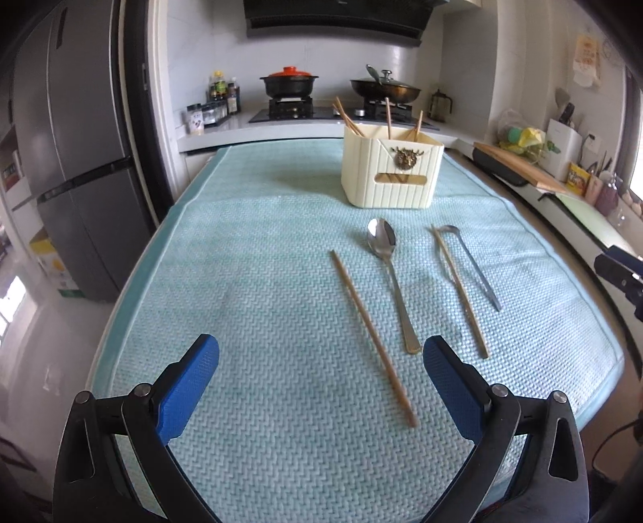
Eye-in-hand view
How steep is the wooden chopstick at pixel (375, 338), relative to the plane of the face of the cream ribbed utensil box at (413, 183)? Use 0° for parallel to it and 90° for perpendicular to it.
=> 80 degrees
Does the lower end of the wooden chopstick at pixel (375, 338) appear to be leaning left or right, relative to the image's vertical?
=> Right
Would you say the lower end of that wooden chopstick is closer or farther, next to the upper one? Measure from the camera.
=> Closer
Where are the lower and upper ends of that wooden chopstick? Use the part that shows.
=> (415, 427) and (332, 250)
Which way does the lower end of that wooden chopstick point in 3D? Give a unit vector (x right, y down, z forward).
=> x=0.26, y=0.63, z=-0.73
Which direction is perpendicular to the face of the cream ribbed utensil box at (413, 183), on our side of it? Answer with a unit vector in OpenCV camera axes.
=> x=0.09, y=0.66, z=-0.74
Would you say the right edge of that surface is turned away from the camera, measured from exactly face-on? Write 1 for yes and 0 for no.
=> 1
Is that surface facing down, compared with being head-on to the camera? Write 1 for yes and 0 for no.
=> 1
